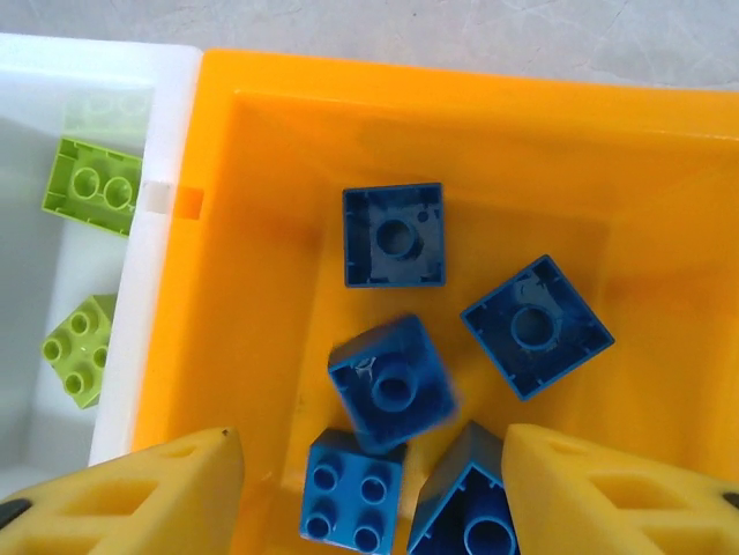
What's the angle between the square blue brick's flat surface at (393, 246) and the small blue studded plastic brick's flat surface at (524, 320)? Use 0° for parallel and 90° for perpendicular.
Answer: 4°
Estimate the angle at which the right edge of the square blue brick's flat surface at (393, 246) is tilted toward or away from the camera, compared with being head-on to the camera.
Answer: toward by 9°
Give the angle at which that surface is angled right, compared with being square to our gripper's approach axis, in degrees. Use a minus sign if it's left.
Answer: -13
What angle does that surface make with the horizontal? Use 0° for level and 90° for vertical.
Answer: 5°
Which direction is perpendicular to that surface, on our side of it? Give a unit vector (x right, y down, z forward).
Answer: (-0.21, 0.04, -0.98)
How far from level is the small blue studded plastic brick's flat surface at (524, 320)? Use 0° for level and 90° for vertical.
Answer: 6°
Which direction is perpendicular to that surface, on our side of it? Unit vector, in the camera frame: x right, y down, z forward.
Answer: (-0.28, 0.02, -0.96)
